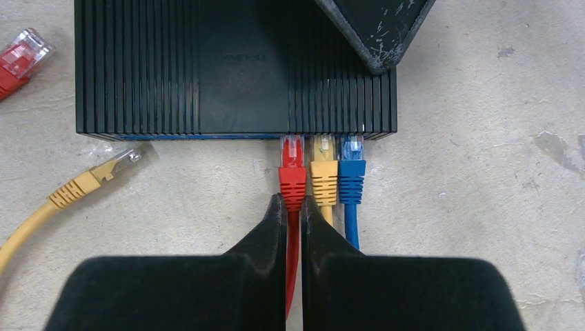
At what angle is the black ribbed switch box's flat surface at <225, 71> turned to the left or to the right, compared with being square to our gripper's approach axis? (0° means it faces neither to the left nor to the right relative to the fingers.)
right by 6°
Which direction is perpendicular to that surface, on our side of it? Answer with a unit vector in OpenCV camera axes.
x=0.06, y=0.02, z=-1.00
